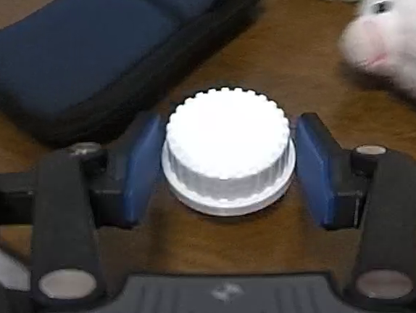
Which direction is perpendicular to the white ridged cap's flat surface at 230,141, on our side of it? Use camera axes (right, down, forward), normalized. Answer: [-0.08, -0.58, -0.81]
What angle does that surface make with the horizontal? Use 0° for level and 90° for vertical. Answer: 9 degrees
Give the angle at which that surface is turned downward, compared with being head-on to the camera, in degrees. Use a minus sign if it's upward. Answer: -37
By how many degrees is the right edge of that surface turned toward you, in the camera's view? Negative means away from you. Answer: 4
